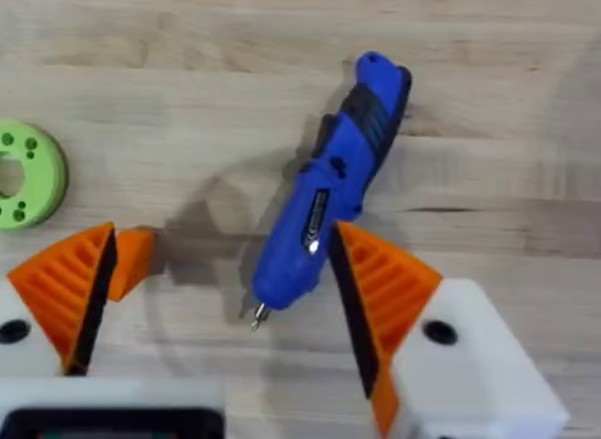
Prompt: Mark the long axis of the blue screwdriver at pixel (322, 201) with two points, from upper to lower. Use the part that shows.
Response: (397, 61) and (253, 330)

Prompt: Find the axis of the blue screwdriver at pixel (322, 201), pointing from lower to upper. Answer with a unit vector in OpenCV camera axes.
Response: (0.46, -0.88, 0.09)

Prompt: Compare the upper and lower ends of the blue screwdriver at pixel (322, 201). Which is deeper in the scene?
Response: upper

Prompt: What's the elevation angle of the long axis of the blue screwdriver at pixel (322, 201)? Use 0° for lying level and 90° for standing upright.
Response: 3 degrees

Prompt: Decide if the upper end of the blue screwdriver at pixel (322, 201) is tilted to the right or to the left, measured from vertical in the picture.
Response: right

